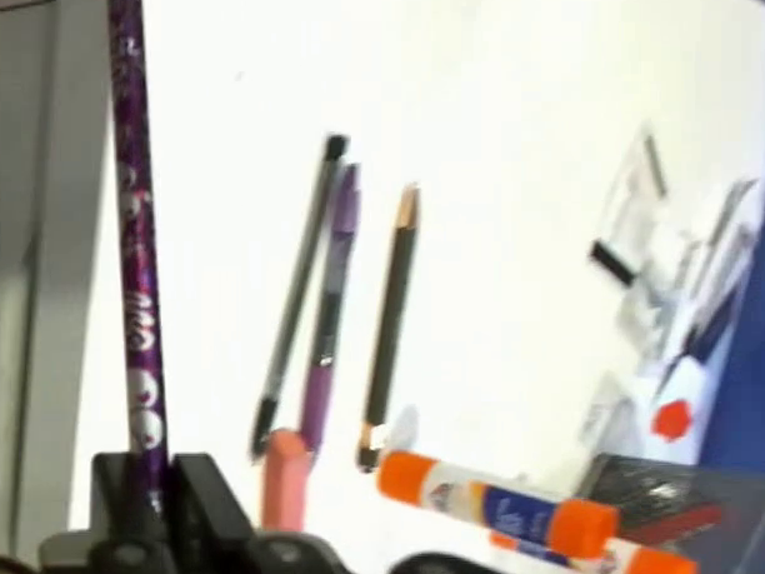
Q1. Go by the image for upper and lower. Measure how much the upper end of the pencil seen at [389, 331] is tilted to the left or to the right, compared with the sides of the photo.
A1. 10 degrees right.

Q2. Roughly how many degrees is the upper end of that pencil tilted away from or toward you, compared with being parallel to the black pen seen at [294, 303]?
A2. 11 degrees toward.

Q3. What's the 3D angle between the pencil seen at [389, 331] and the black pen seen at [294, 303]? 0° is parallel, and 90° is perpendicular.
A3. 12 degrees.

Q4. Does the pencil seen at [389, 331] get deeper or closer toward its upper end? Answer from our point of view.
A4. Closer.

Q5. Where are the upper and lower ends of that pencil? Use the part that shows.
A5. [413, 184] and [365, 472]

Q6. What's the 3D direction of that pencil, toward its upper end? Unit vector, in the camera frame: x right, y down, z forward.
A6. (0.12, -0.99, -0.11)

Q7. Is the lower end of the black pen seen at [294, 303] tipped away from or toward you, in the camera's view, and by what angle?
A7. 3 degrees toward.

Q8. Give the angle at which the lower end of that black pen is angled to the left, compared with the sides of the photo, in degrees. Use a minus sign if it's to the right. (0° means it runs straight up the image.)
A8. 14

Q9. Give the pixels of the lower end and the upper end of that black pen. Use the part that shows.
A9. [254, 460] and [337, 134]

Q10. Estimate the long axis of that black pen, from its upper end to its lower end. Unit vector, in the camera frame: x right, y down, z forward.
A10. (-0.22, 0.97, -0.08)

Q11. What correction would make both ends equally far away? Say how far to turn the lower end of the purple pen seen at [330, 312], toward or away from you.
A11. Turn it 6 degrees toward me.

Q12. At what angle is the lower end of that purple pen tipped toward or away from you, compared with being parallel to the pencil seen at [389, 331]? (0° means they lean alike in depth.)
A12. 2 degrees toward.

